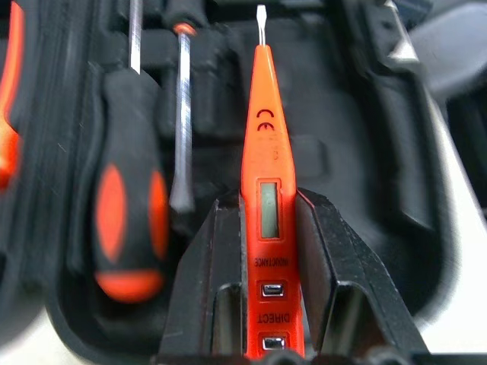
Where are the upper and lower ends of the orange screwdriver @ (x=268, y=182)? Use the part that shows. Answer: (x=260, y=5) and (x=275, y=358)
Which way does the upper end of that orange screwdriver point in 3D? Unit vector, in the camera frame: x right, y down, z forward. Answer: [-0.01, -0.95, 0.30]
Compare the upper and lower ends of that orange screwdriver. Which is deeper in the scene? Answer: Upper
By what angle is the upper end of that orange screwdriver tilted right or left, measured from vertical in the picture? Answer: Left by 2°
